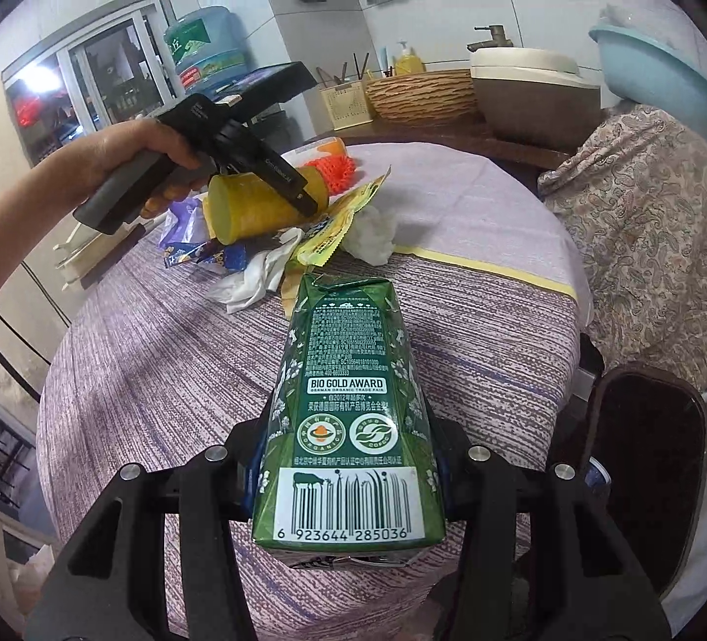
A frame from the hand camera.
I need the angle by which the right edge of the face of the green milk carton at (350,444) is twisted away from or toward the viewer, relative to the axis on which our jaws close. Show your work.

Normal (right, down, forward): [0.00, -0.74, -0.67]
Line between the fingertips: [1.00, 0.00, 0.02]
Result: 1° toward the viewer

